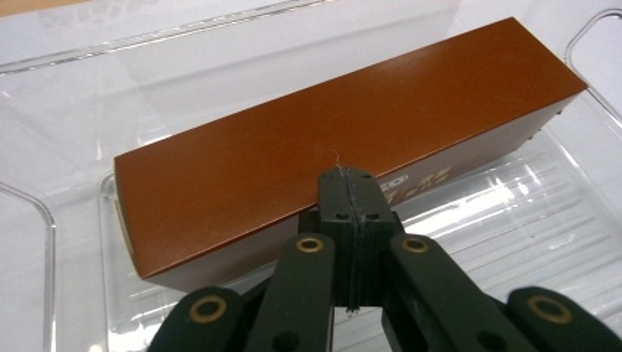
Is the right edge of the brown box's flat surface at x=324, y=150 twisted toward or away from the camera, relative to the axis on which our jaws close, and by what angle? 1 degree toward
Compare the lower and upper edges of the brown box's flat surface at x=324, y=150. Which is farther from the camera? Upper
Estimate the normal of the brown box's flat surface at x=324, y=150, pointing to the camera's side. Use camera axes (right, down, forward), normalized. (-0.01, -0.44, -0.90)
